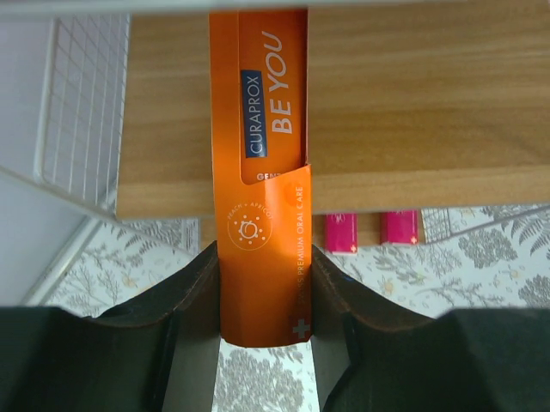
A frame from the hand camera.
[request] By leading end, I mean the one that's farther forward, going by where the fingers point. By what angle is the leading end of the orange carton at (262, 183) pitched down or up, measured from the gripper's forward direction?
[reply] 40 degrees up
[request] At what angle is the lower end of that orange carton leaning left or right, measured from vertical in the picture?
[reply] 1 degree right
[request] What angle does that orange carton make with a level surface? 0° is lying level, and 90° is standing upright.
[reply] 13 degrees
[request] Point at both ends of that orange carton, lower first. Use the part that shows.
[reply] (264, 346) and (260, 9)
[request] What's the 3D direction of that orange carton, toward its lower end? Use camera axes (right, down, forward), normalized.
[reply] x=0.01, y=1.00, z=0.00
